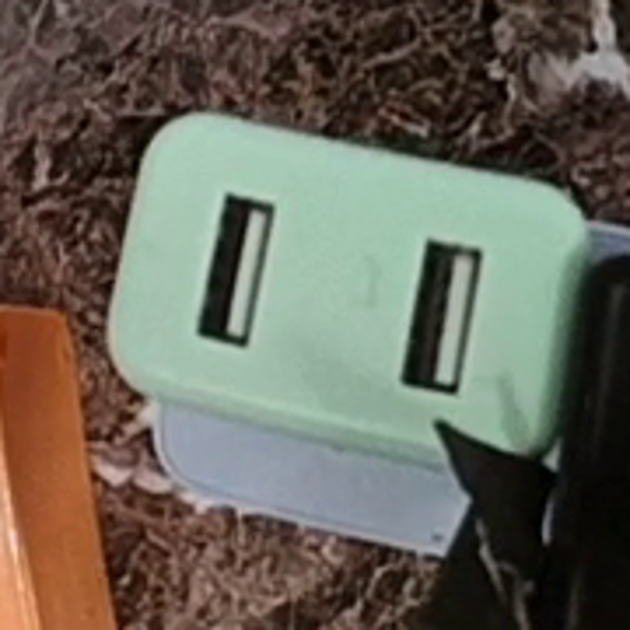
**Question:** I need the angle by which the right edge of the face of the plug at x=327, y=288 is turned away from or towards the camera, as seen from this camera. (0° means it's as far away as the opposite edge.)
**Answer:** 9° towards

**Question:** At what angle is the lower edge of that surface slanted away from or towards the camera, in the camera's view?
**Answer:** 2° away

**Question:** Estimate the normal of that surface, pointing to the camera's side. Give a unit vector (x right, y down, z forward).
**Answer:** (-0.16, 0.06, -0.99)

